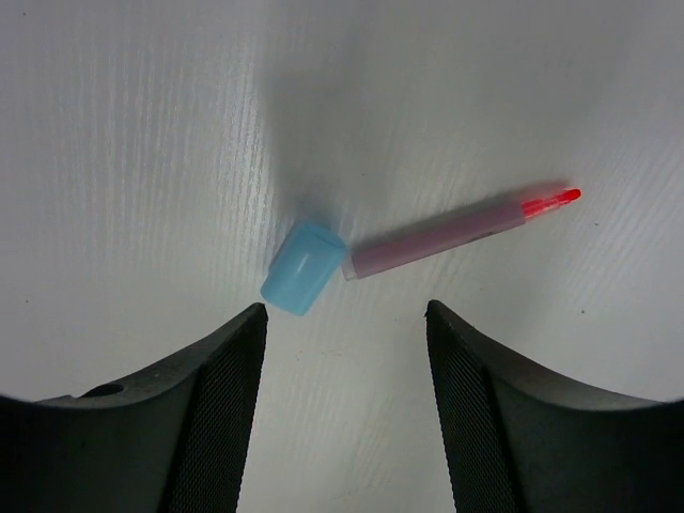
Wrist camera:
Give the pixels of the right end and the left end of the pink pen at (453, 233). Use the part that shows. (580, 190) and (342, 270)
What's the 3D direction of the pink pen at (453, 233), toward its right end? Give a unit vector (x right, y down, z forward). [0.94, -0.32, -0.13]
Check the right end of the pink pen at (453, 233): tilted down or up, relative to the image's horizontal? up
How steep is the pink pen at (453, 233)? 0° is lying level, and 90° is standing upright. 2 degrees
